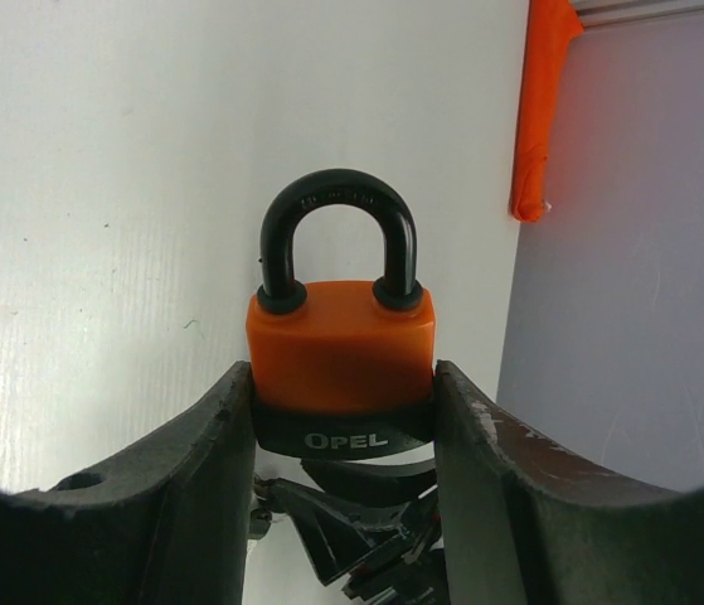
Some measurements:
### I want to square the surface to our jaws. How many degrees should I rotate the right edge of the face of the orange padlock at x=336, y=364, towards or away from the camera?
turn it 2 degrees towards the camera

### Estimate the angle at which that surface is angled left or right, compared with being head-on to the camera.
1 degree right

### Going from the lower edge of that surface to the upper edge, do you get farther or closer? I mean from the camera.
closer

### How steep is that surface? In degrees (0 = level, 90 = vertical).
50 degrees

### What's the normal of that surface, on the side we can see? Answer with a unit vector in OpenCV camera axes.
[0.03, 0.38, -0.92]

